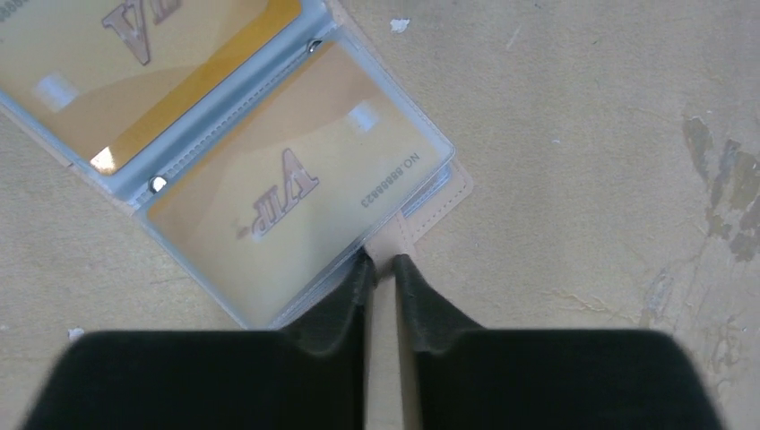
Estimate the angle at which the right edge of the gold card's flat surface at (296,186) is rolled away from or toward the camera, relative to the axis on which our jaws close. away by 5 degrees
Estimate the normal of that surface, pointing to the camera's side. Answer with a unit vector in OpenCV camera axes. x=0.07, y=0.08, z=-0.99
